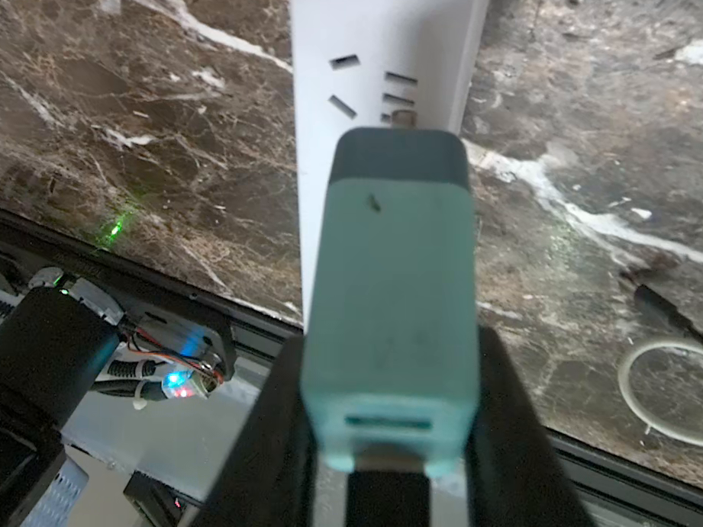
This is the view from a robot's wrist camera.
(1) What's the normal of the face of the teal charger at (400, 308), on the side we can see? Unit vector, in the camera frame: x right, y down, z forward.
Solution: [-0.05, -0.38, -0.93]
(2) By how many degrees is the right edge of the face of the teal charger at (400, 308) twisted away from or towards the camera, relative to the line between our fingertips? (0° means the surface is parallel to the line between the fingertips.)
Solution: 0 degrees
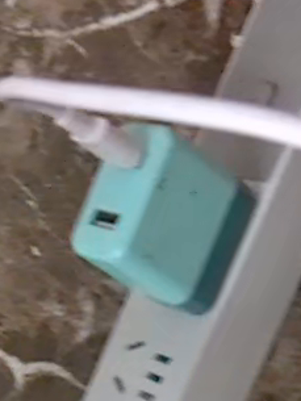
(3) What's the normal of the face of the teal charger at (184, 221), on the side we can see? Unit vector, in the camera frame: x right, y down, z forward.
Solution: [0.63, 0.15, -0.76]
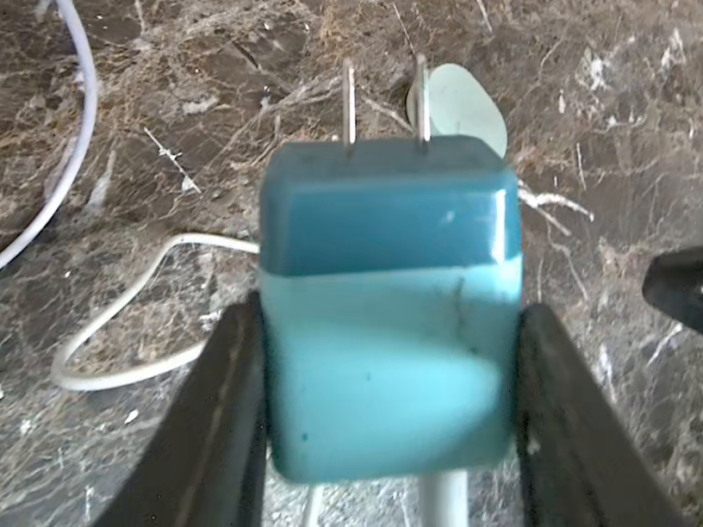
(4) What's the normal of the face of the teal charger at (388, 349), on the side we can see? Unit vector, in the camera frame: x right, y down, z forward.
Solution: [0.02, 0.40, -0.92]
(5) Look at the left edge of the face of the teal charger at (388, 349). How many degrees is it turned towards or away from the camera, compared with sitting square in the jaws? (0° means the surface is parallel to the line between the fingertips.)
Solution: 4 degrees towards
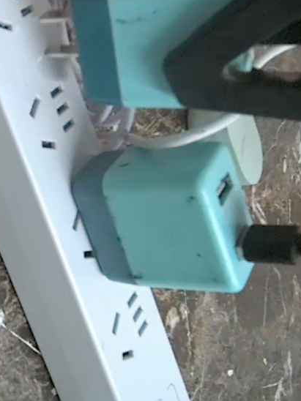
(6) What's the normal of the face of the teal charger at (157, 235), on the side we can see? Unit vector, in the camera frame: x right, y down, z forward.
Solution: [-0.36, 0.52, -0.78]
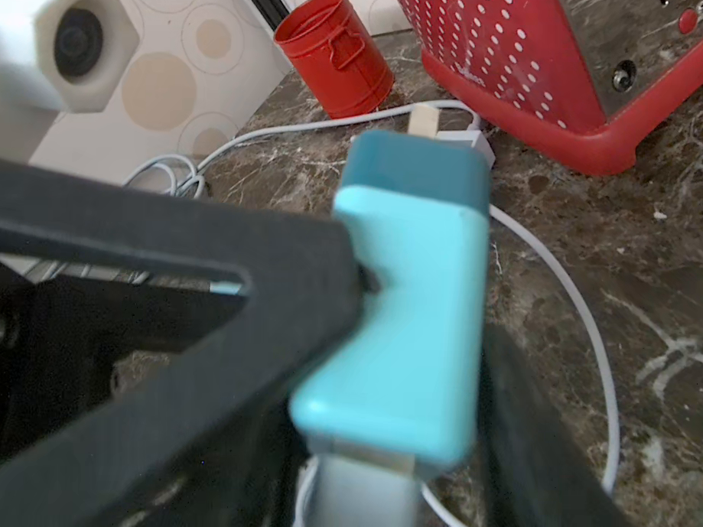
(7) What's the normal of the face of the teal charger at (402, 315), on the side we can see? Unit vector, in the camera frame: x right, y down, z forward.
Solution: [0.02, -0.27, -0.96]
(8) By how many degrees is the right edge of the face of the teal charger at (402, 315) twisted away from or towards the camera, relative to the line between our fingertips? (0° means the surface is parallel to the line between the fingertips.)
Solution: 4 degrees away
